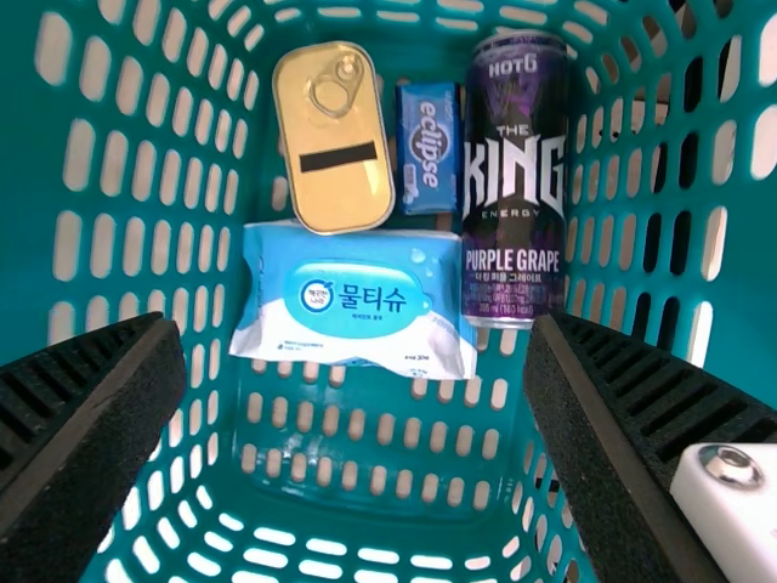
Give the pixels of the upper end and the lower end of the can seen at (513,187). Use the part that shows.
(513,31) and (512,328)

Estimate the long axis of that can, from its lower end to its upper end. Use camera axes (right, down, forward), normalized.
[0.01, -1.00, -0.01]

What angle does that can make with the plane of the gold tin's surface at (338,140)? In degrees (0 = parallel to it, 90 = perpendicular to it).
4°

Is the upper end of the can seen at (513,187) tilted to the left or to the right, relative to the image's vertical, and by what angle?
0°

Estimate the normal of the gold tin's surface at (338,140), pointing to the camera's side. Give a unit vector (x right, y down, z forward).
[-0.03, 0.09, -1.00]

